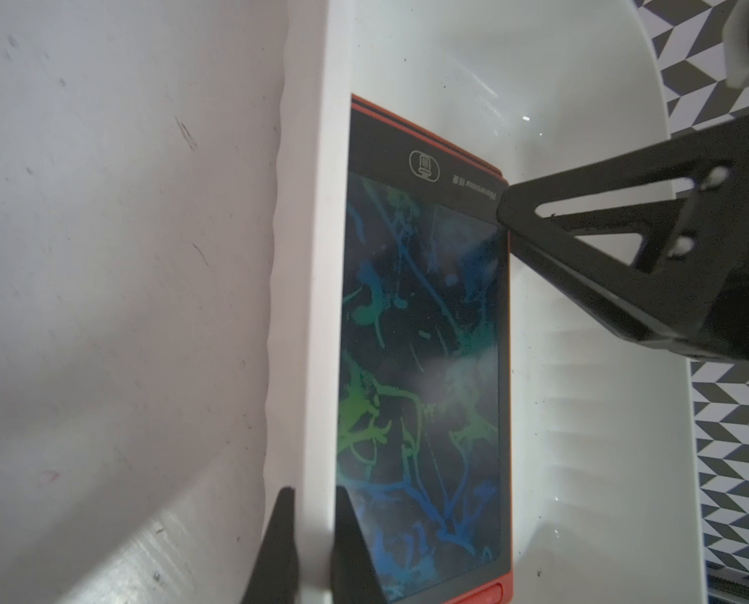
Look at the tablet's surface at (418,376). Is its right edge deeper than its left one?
Yep.
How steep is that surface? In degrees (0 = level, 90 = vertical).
12°.
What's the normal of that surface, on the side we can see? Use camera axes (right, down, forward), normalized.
x=0.62, y=-0.05, z=-0.78
